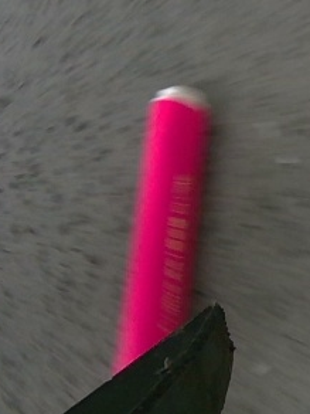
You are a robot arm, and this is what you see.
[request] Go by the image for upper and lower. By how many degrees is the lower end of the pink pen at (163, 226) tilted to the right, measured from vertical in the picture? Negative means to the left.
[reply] -9
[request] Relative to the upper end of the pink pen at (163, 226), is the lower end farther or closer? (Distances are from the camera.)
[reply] Closer
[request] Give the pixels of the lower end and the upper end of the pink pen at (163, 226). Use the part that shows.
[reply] (139, 373) and (186, 87)
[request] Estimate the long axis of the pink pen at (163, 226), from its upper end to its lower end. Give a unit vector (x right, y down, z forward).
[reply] [-0.14, 0.96, -0.25]
